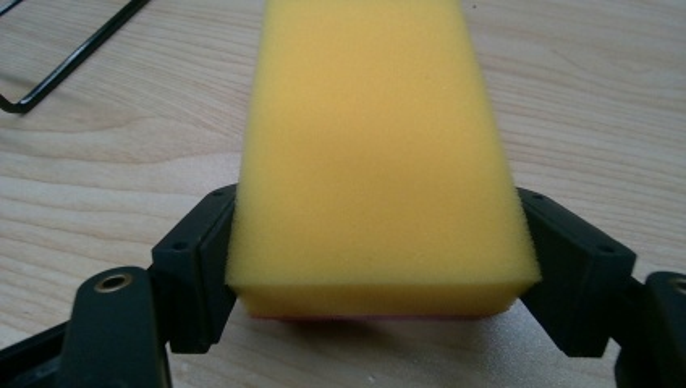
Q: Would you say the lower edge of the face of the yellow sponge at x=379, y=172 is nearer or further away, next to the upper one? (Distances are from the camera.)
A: Nearer.
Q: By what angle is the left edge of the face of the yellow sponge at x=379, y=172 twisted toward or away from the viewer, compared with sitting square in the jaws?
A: 0 degrees.
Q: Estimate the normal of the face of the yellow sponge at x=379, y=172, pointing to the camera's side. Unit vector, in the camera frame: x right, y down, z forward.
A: [0.02, -0.46, -0.89]
